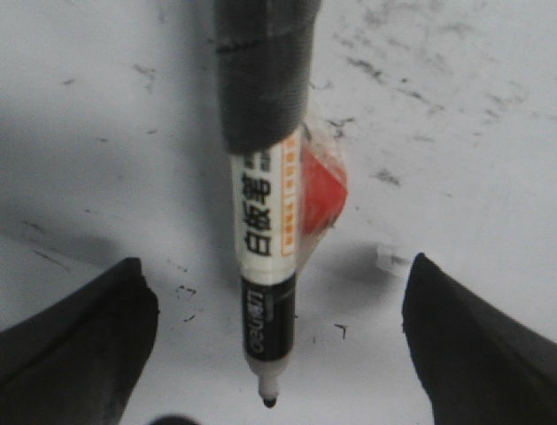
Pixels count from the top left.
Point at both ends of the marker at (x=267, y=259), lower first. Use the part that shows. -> (x=266, y=407) and (x=269, y=127)
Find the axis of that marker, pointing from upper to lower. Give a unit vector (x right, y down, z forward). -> [-0.02, 0.85, 0.53]
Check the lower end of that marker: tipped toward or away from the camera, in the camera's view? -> away
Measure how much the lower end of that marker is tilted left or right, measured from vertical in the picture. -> 1° left
